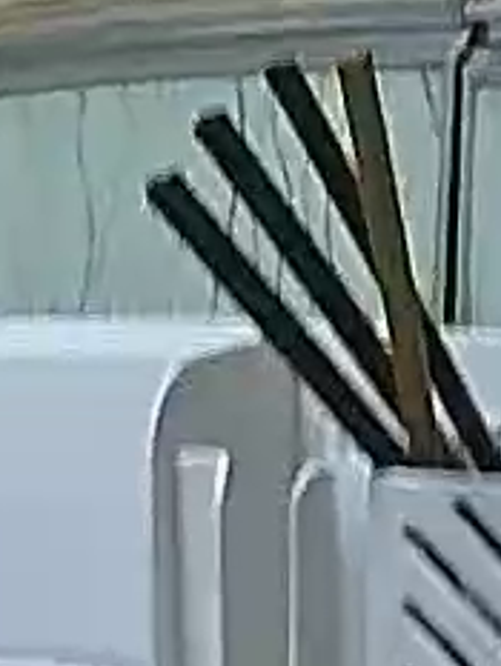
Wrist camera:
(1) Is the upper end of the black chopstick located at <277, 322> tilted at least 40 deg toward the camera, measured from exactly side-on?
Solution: No
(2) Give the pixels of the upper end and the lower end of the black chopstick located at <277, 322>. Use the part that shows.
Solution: <152, 176> and <402, 470>
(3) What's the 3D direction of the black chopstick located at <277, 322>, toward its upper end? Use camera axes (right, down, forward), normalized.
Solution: [-0.62, -0.73, -0.28]
